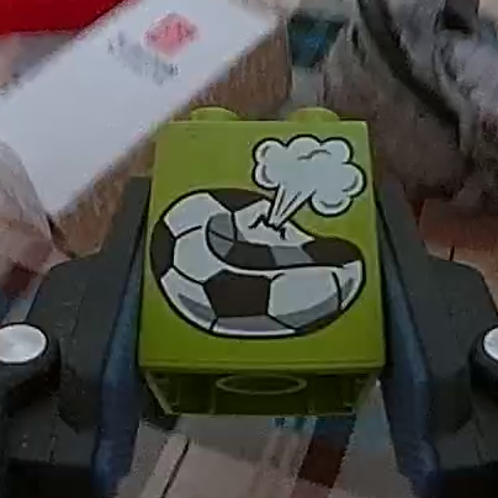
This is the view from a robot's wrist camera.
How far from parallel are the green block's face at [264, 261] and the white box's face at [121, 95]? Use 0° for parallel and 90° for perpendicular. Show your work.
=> Normal (right, down, forward): (-0.03, -0.44, -0.90)
Other normal: (-0.12, -0.52, -0.84)
Result: 8°
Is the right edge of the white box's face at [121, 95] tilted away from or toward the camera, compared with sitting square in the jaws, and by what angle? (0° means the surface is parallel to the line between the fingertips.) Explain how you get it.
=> Normal (right, down, forward): (-0.12, -0.52, -0.84)
Line between the fingertips: (1.00, 0.00, -0.01)
Result: toward the camera by 7°
